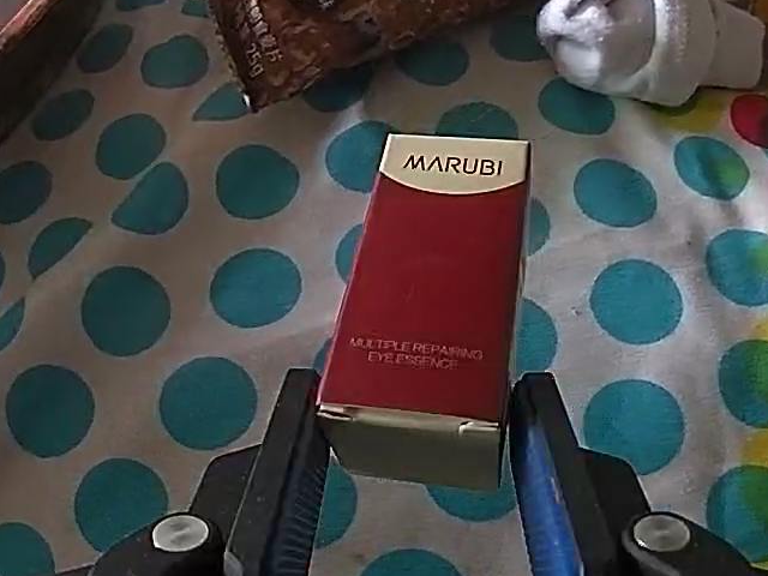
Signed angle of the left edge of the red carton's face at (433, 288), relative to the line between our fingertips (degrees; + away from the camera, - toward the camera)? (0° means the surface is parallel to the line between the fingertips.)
3
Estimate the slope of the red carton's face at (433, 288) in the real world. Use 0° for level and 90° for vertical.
5°
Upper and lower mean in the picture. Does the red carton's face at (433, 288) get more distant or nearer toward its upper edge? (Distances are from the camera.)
More distant
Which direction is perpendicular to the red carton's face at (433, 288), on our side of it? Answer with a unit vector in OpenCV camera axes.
(-0.09, -0.55, -0.83)
